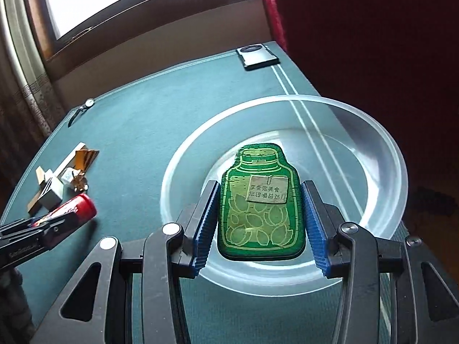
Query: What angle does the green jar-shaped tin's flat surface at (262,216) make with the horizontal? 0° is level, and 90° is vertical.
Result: 15 degrees
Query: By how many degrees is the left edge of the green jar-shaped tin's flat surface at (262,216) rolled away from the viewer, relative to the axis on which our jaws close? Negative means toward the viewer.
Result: 3
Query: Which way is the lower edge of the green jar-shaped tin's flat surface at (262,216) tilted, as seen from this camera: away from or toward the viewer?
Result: Toward
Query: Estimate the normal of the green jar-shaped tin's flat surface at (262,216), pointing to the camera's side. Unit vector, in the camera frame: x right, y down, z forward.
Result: [-0.17, -0.47, -0.87]
